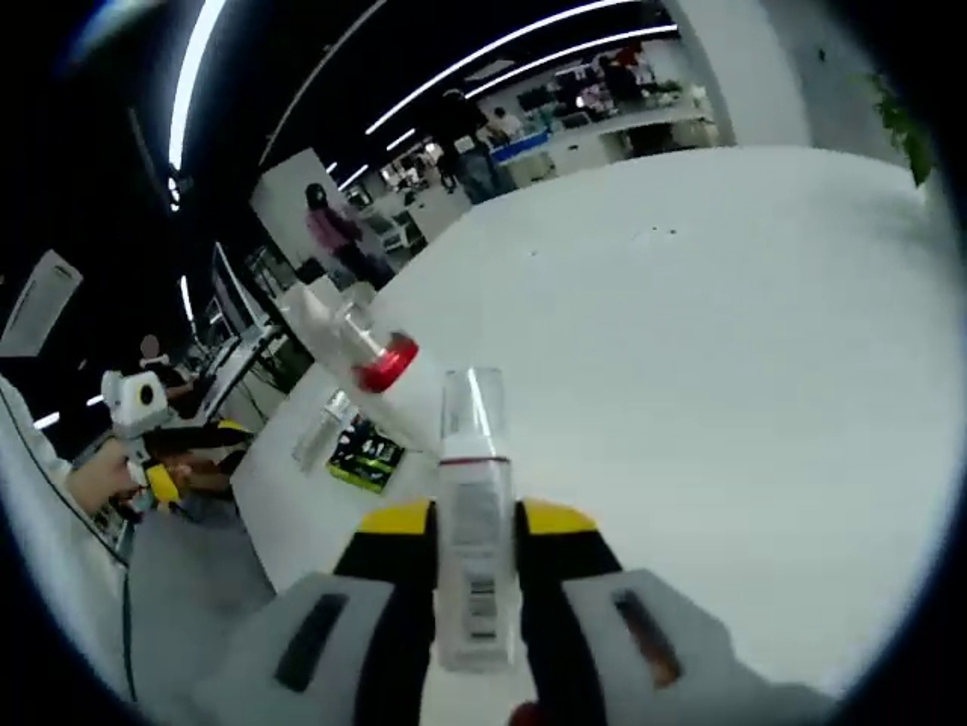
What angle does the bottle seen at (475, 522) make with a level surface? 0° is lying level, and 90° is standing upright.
17 degrees.
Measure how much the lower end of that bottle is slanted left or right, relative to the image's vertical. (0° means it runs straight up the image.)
2 degrees left.
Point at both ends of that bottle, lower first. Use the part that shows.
(470, 671) and (480, 368)
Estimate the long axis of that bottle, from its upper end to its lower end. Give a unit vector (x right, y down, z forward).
[-0.02, 0.85, -0.52]
